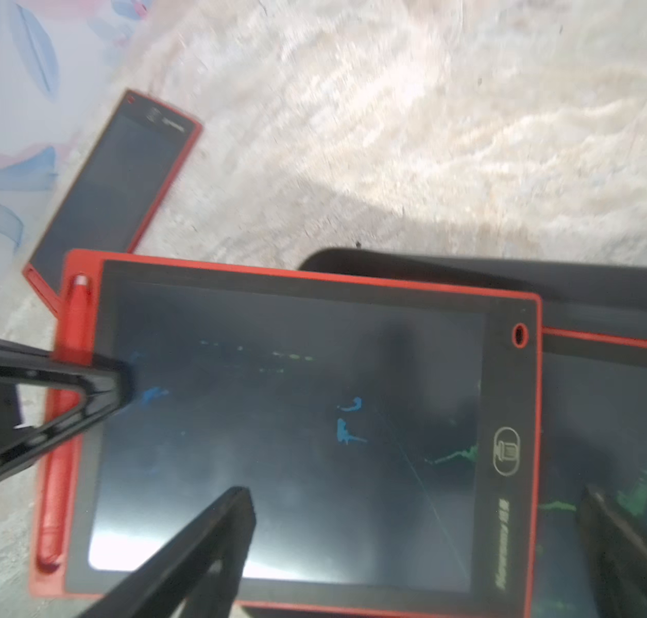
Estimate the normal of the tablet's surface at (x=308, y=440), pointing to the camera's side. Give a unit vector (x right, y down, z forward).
x=-0.26, y=-0.12, z=-0.96

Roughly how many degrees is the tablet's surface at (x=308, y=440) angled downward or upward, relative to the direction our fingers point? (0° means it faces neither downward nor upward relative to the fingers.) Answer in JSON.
{"direction": "up", "degrees": 33}

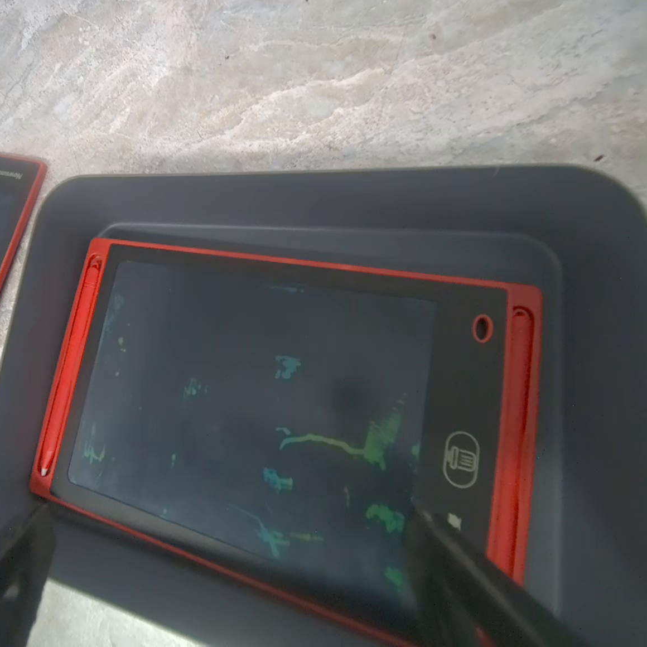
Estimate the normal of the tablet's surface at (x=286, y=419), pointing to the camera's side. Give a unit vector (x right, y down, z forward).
x=-0.07, y=-0.17, z=-0.98

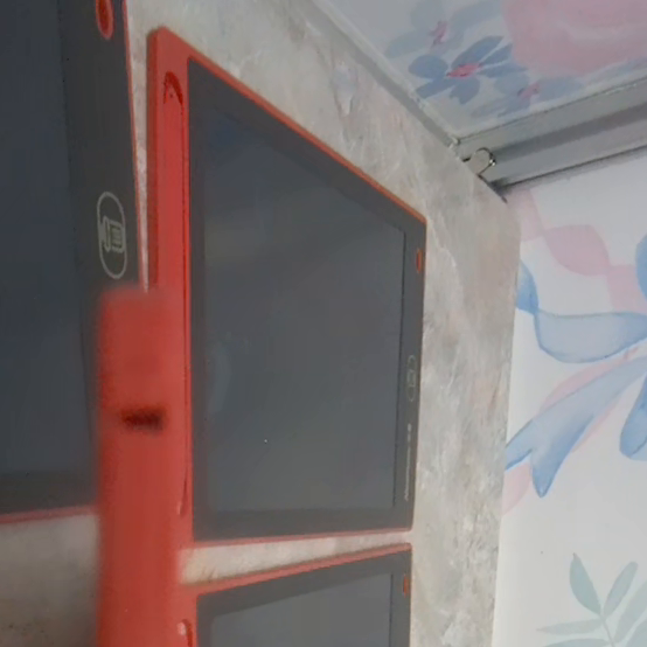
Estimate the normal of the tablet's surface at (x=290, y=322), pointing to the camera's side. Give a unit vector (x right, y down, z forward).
x=0.89, y=-0.11, z=-0.44

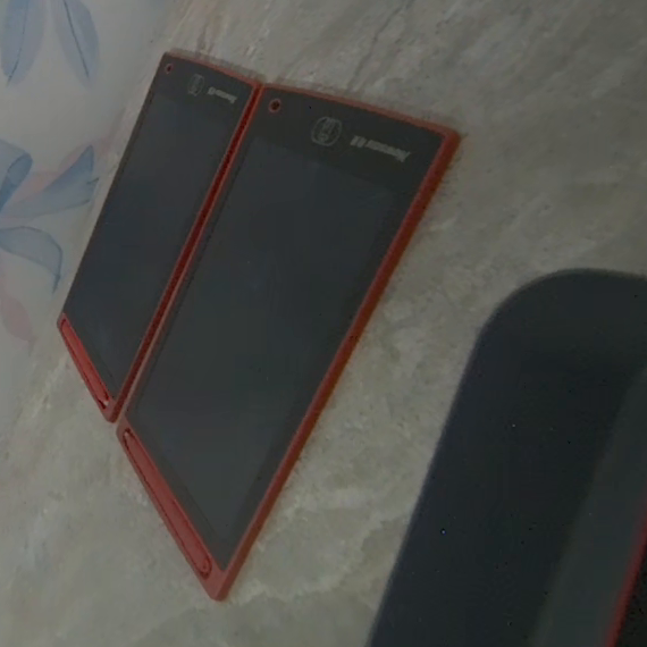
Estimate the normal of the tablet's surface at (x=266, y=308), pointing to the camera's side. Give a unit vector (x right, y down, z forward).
x=-0.77, y=-0.23, z=-0.60

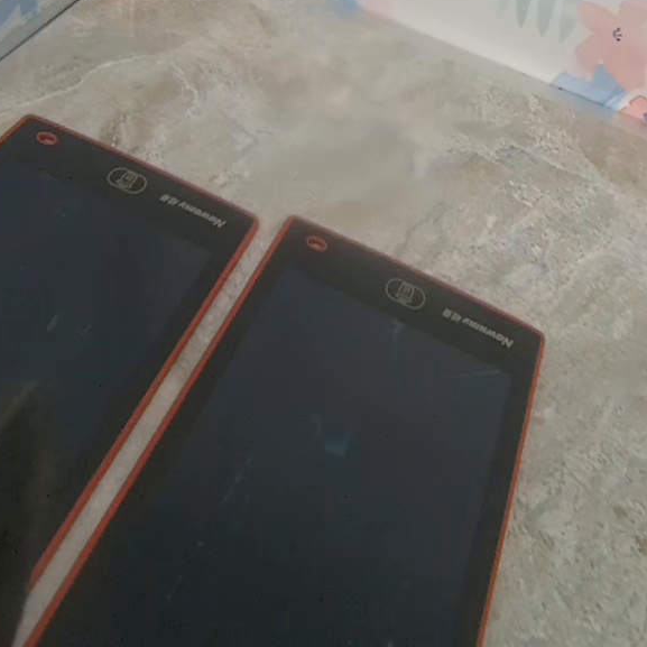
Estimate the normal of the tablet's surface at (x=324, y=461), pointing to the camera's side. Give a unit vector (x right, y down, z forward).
x=0.12, y=-0.54, z=-0.83

